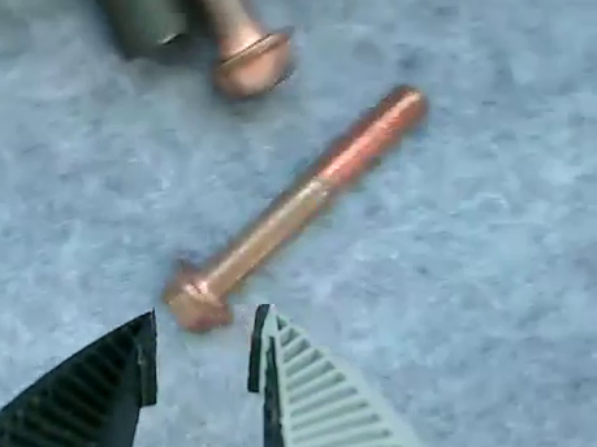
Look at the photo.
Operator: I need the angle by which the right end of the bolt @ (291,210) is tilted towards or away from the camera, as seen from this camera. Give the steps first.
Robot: Ends: right (419,90); left (176,320)
Axis, left to right (right, down, forward): [0.72, -0.69, -0.06]
Result: Towards by 3 degrees.
